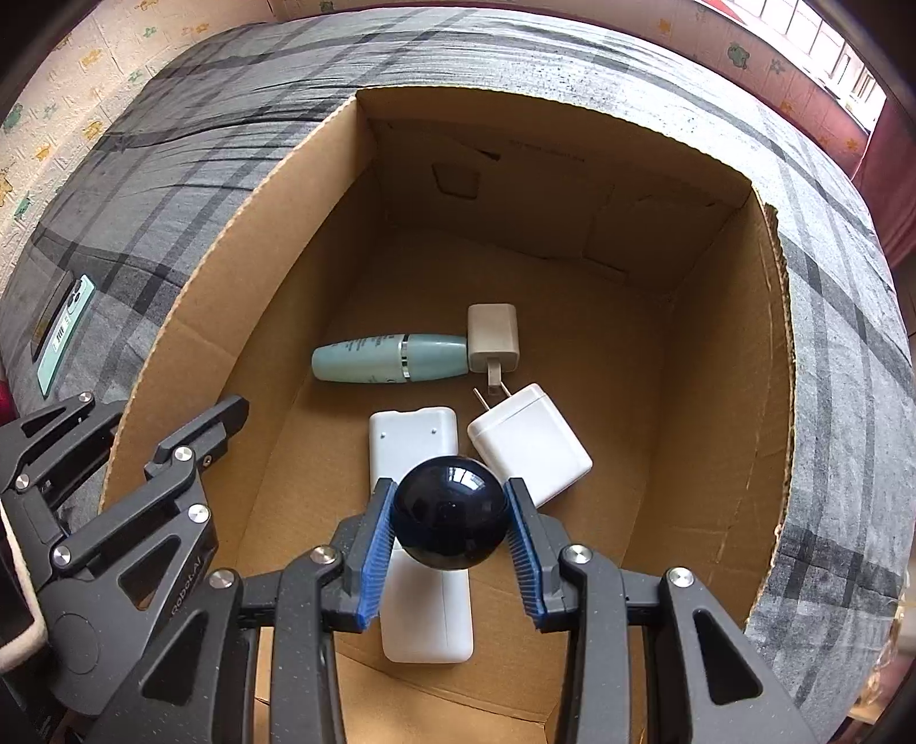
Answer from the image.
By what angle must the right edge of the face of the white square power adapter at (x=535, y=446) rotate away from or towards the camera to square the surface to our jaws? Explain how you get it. Normal (right, down, forward): x=-0.07, y=-0.37, z=-0.93
Line between the fingertips: x=1.00, y=0.00, z=0.02
Result: Turn it 5 degrees away from the camera
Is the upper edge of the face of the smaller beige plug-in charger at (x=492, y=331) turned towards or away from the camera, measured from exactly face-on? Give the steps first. Normal (right, down, forward): x=-0.08, y=-0.36, z=-0.93
Result: Away
